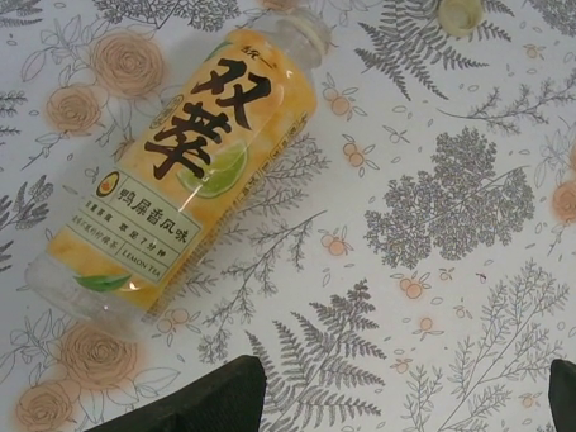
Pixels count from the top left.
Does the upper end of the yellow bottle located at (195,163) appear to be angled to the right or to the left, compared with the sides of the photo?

To the right.

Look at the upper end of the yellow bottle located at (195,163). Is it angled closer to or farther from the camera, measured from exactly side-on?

Farther from the camera.

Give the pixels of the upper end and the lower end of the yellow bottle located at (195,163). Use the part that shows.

(313,13) and (76,317)

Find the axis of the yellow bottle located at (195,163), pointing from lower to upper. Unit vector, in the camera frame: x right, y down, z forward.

(0.58, -0.79, 0.19)

